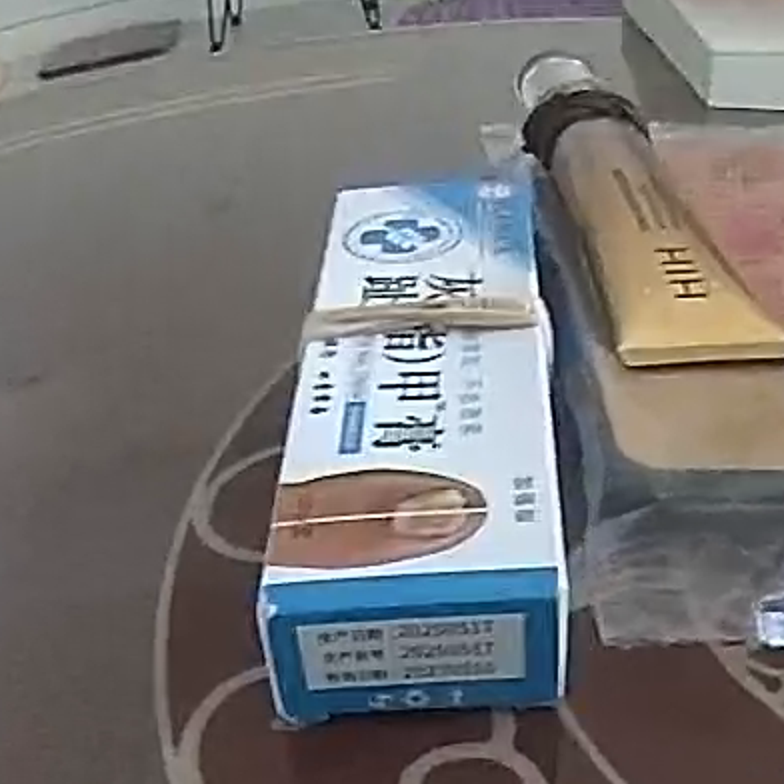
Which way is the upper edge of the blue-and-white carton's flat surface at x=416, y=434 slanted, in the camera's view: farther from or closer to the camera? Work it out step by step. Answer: Normal (right, down, forward): [-0.09, -0.84, -0.53]
Result: Farther
